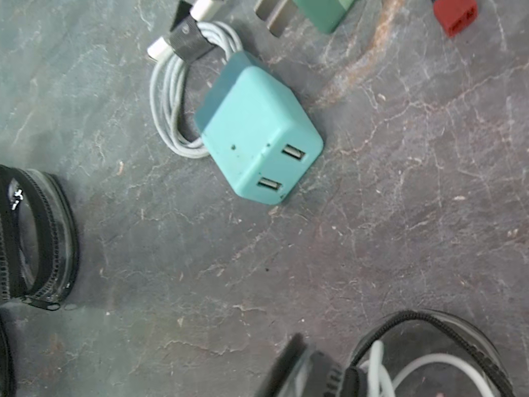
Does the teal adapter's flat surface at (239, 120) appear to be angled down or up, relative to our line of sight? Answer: up
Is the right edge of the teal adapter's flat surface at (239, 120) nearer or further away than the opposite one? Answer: nearer
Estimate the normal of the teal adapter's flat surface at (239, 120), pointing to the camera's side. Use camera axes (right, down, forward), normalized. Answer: (-0.70, -0.17, -0.69)
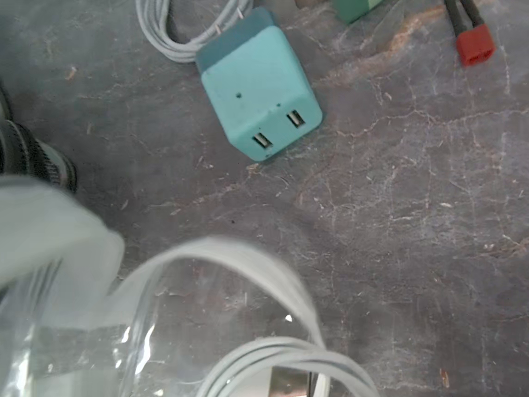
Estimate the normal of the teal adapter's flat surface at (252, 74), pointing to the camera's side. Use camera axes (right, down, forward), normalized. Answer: (-0.47, -0.25, -0.84)
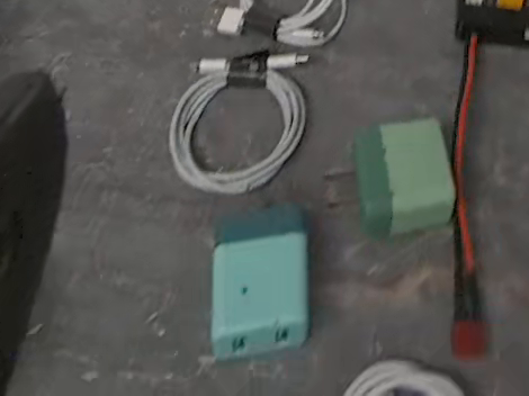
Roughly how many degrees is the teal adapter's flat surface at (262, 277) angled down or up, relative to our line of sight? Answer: 22° up
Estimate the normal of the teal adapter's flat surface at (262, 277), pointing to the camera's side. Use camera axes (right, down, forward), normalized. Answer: (-0.05, -0.44, -0.90)
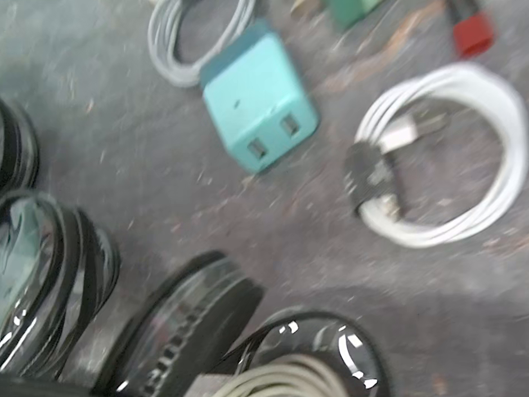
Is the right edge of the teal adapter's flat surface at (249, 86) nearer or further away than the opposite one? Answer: nearer
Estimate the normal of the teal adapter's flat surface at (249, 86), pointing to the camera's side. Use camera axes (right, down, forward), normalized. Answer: (-0.45, -0.38, -0.81)
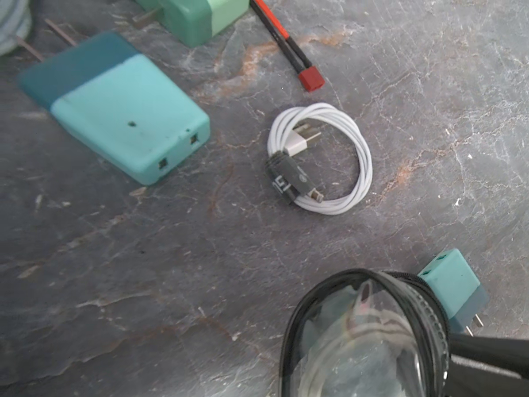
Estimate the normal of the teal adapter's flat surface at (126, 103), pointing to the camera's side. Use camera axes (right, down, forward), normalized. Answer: (0.16, -0.25, -0.95)
